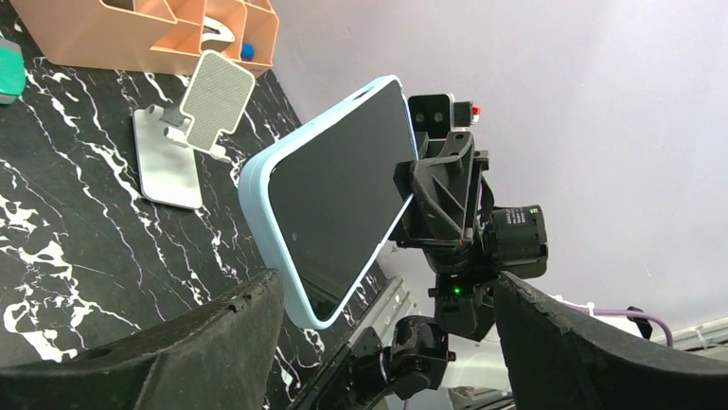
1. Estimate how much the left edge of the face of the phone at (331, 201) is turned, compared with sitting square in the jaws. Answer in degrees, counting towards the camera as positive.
67
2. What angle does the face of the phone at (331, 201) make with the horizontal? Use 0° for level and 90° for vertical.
21°
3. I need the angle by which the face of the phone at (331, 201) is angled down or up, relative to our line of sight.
8° up
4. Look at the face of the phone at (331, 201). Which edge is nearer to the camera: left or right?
The left edge
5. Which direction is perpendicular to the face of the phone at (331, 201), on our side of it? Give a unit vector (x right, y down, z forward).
(0.89, -0.06, -0.45)
